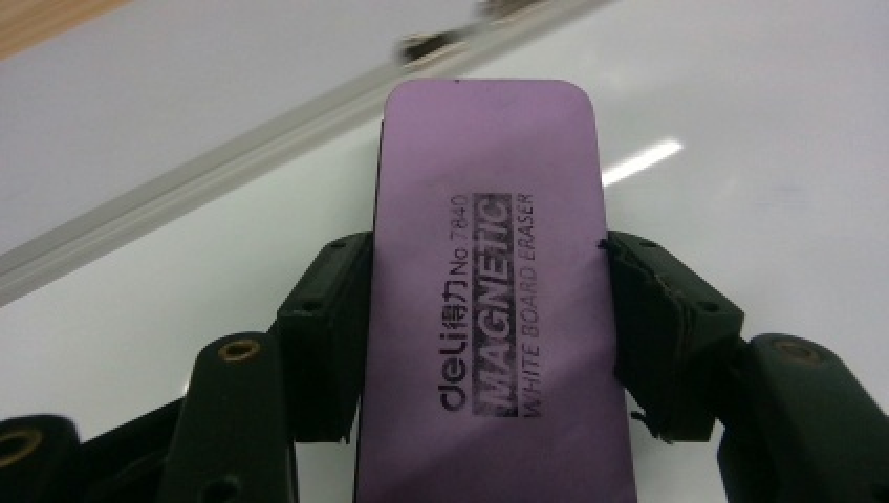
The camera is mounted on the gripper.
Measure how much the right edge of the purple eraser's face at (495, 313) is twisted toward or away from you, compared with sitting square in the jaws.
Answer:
0 degrees
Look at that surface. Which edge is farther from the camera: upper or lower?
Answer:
the upper edge
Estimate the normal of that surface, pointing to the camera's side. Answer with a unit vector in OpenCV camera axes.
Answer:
[-0.01, -0.36, -0.93]
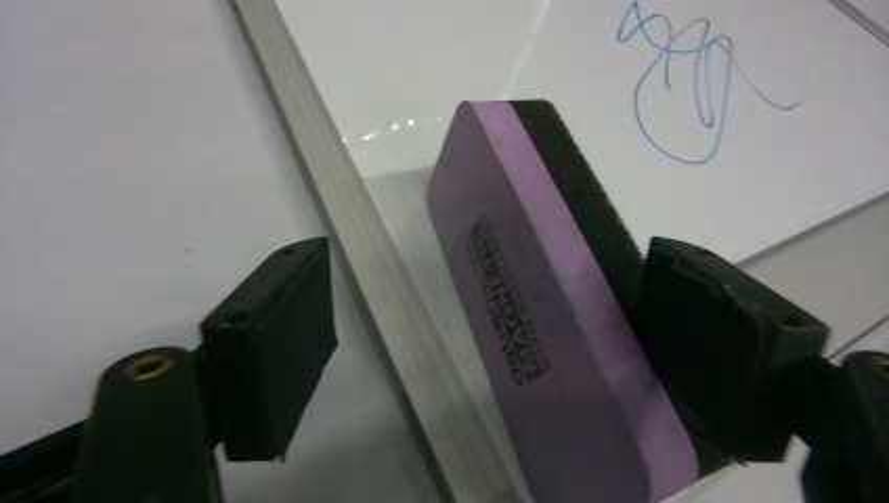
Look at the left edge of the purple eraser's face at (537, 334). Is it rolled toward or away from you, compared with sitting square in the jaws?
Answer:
away from me
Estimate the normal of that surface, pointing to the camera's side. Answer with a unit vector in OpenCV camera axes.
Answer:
[-0.89, 0.11, -0.44]
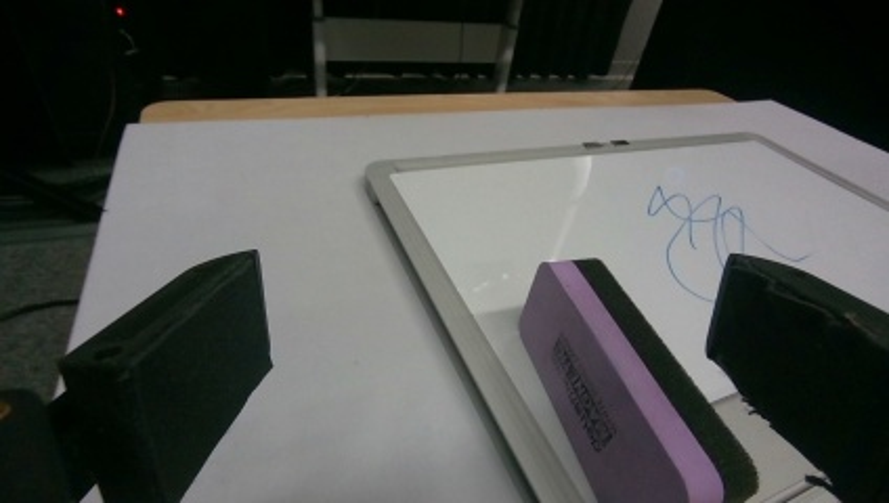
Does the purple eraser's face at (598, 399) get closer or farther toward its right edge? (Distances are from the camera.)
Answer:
closer
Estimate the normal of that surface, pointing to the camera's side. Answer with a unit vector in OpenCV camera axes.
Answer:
[-0.96, 0.02, -0.29]
